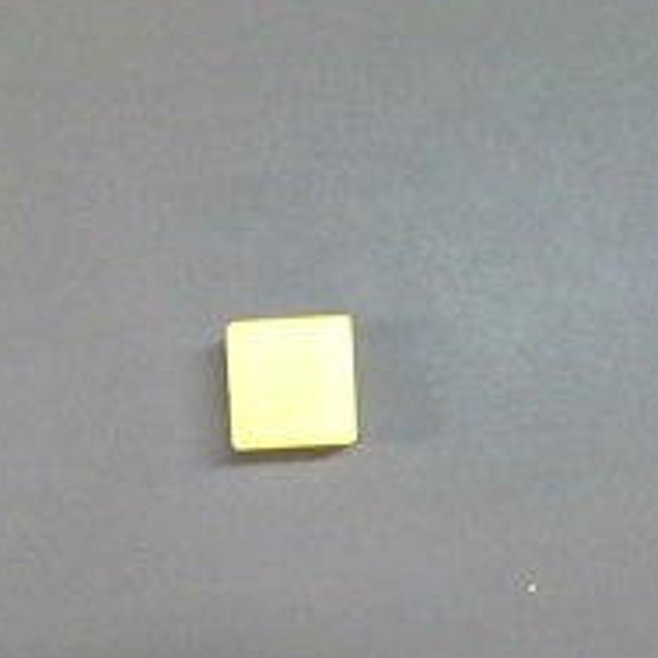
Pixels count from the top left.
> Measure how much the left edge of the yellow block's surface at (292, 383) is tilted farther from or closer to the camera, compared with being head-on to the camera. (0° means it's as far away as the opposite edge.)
2° farther from the camera
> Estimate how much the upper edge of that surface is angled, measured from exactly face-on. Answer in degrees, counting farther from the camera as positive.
4
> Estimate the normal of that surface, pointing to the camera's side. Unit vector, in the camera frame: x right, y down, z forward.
x=0.00, y=-0.11, z=-0.99
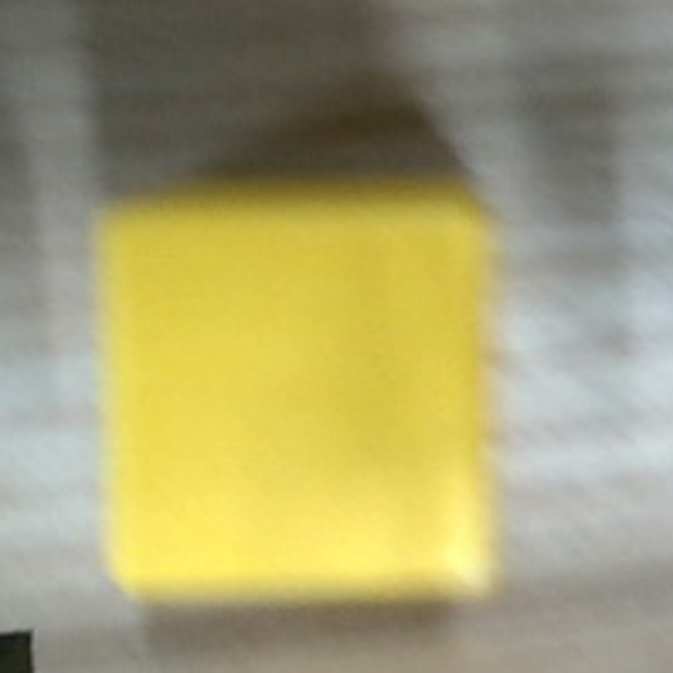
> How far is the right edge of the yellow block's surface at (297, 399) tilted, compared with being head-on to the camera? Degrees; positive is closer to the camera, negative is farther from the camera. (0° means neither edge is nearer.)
6
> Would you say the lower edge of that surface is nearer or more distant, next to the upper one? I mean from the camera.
More distant
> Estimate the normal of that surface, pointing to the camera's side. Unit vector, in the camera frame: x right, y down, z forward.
x=-0.08, y=0.17, z=-0.98
